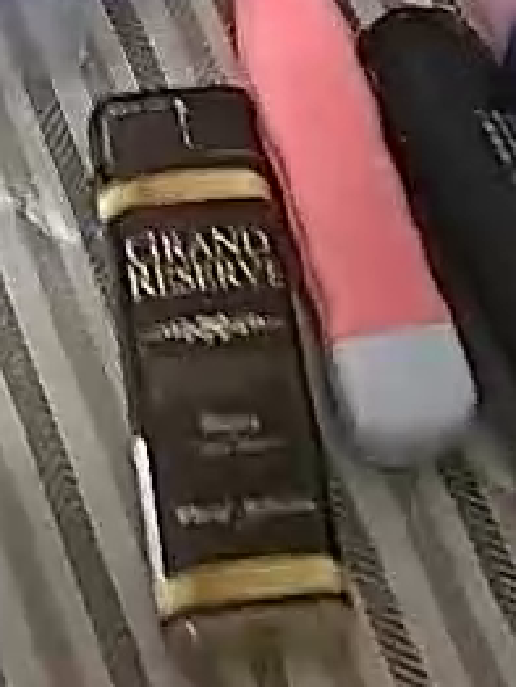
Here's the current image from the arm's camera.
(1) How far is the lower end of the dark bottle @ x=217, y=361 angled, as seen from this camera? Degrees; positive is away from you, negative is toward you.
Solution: -29
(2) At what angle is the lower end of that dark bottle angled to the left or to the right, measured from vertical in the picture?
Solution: 10° right
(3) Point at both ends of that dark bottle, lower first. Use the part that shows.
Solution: x=266, y=639 and x=166, y=84
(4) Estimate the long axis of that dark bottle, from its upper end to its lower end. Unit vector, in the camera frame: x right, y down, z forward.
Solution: x=0.17, y=0.86, z=-0.47
